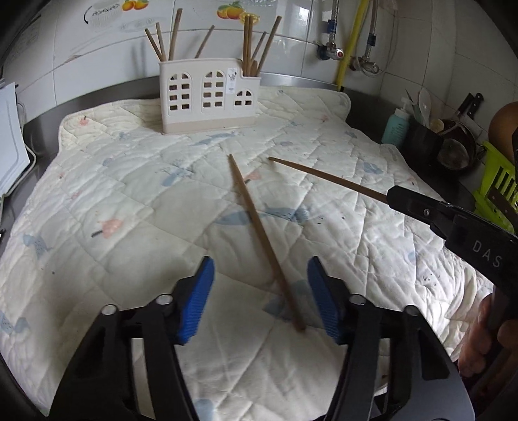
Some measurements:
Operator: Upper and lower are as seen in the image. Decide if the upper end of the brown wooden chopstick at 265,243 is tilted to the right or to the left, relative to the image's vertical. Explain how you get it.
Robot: Ends: upper 229,155; lower 303,330
Result: Left
